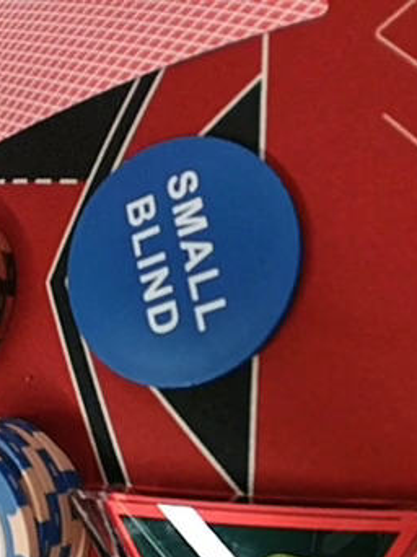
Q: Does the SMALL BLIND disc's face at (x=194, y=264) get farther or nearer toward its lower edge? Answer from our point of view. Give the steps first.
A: Normal (right, down, forward): (-0.37, -0.18, -0.91)
Result: Nearer.
